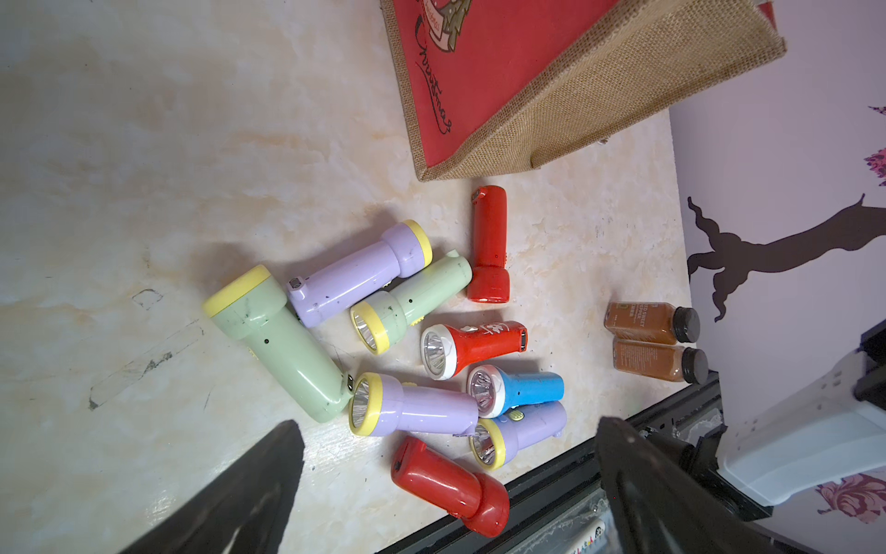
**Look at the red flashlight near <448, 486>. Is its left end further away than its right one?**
no

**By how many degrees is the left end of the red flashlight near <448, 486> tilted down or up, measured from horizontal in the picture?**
up by 29°

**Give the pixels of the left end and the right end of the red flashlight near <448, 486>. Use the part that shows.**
<394, 456> and <507, 520>

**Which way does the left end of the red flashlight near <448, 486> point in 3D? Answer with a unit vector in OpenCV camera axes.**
x=-0.75, y=-0.58, z=-0.31

